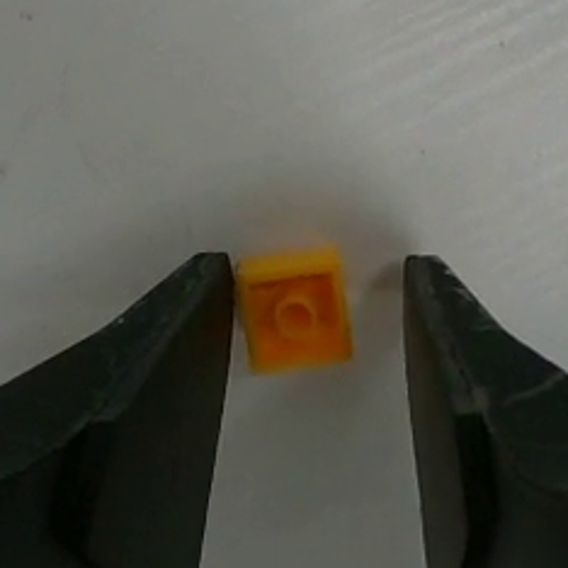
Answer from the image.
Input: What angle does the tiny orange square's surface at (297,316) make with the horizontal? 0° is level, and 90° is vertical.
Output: 4 degrees.
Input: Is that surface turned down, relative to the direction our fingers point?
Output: No.
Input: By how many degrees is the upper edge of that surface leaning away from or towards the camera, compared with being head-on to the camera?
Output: Towards the camera by 15 degrees.
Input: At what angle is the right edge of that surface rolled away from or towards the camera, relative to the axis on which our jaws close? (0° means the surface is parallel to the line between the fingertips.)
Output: Away from the camera by 4 degrees.
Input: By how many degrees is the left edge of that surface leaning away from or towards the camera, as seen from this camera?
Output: 0 degrees.
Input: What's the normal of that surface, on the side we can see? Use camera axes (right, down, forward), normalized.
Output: [-0.02, 0.23, -0.97]
